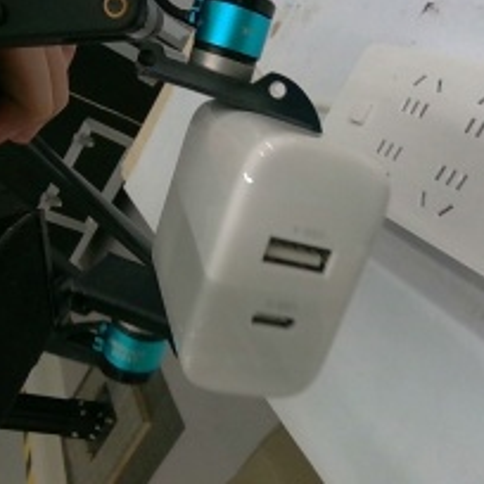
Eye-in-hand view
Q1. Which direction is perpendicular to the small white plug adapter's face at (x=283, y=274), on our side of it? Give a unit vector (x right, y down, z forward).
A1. (0.17, 0.37, -0.91)

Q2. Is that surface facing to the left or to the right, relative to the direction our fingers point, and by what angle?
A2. To the right by 8 degrees

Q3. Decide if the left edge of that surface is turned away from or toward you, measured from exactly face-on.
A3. Toward me

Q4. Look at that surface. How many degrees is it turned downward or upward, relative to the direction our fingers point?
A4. Upward by 1 degree

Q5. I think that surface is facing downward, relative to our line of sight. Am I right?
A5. Yes

